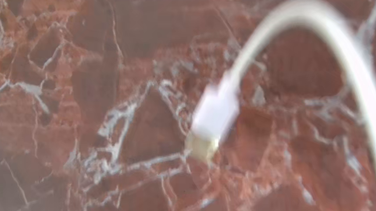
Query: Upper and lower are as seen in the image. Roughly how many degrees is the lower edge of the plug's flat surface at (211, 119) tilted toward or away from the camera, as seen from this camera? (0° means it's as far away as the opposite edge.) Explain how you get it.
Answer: Normal (right, down, forward): [-0.30, 0.00, -0.96]
Result: 2° away from the camera
